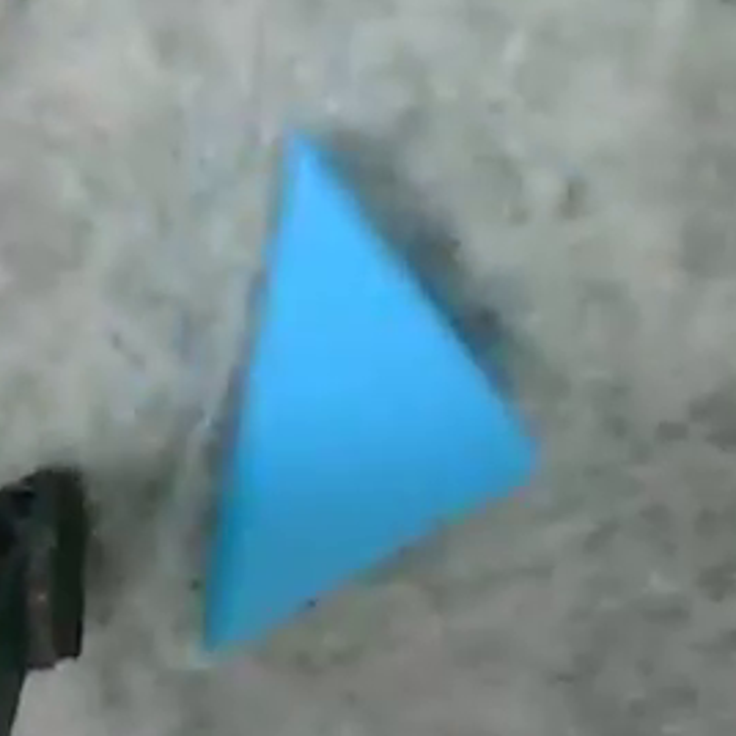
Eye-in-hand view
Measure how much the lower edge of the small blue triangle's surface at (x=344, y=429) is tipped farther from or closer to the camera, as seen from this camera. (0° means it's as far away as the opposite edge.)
Farther by 29 degrees.
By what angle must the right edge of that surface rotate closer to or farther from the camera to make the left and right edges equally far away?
Turn it closer to the camera by 8 degrees.
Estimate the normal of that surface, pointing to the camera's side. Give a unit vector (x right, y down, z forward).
[0.14, 0.44, -0.89]
